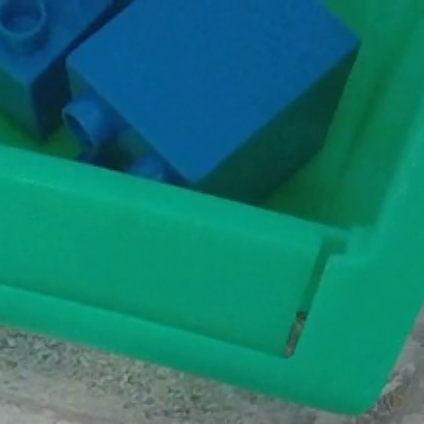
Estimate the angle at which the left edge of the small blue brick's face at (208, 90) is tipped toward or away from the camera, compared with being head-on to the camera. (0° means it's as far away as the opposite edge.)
Toward by 3 degrees

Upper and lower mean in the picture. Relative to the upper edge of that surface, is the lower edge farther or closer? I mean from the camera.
Closer

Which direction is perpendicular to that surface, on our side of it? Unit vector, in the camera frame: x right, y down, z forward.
(0.05, -0.45, -0.89)

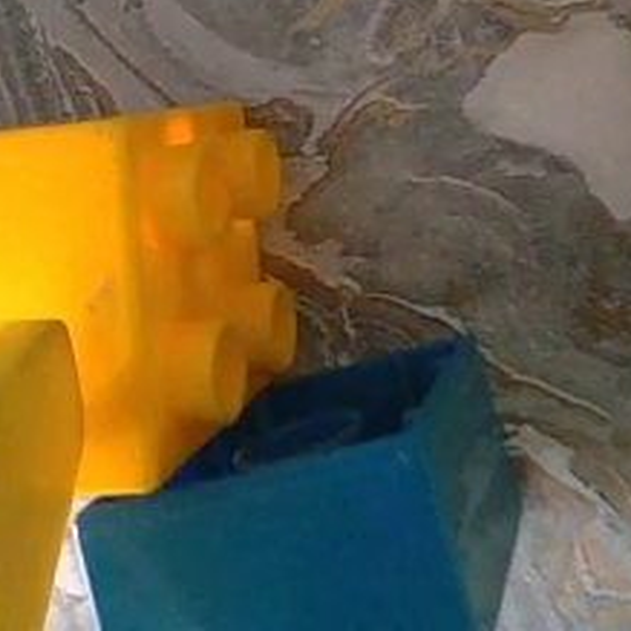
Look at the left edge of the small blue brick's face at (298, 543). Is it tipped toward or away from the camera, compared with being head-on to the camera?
Away

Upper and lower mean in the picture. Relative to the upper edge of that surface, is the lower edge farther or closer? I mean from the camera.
Farther

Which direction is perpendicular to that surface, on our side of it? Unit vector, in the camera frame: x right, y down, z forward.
(-0.26, 0.22, -0.94)

